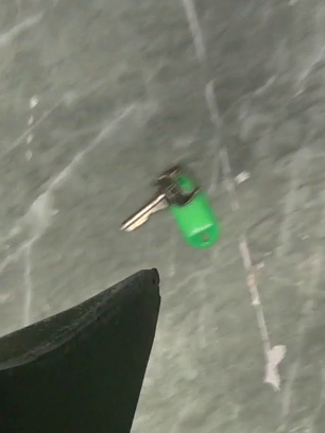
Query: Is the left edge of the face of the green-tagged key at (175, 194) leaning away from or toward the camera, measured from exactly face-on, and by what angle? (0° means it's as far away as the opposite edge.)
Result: away by 1°
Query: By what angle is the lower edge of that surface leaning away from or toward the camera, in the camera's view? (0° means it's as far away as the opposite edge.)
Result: 0°
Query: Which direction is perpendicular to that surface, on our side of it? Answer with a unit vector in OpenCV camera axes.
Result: x=-0.04, y=0.04, z=-1.00
